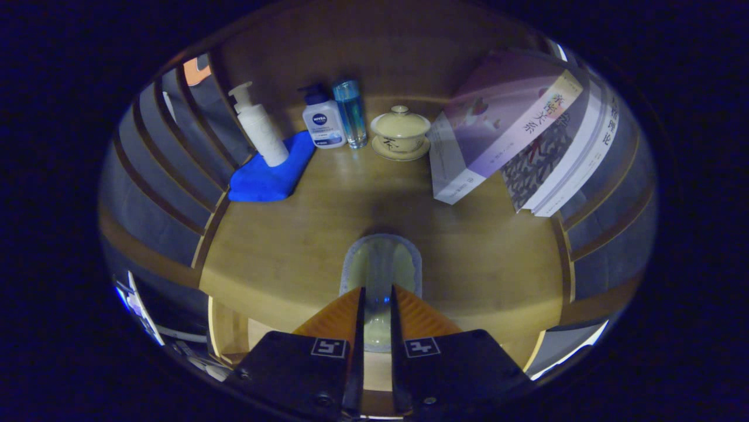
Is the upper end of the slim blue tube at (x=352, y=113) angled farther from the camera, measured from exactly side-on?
no
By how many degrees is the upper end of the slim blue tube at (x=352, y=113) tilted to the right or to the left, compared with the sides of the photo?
12 degrees left
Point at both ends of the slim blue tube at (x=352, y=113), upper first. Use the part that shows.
(x=345, y=80) and (x=359, y=148)
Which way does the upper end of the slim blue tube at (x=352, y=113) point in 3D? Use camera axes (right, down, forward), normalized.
(-0.09, -0.51, -0.86)
